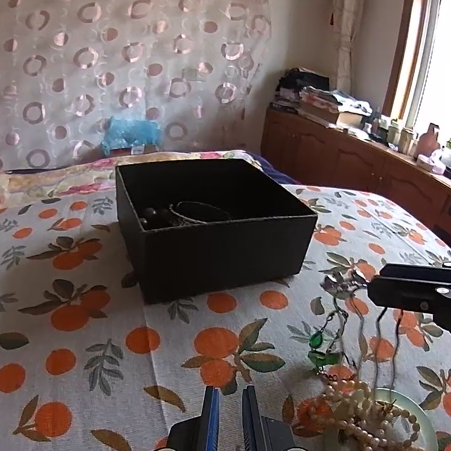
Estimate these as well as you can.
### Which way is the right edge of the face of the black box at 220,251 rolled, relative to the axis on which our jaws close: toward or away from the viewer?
Away.

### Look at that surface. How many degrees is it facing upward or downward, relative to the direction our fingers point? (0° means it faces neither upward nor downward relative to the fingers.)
34° down.

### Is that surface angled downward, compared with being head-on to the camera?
Yes.

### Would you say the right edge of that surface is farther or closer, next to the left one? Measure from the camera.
Farther.

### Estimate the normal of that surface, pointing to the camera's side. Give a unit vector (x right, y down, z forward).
x=0.41, y=0.49, z=-0.77

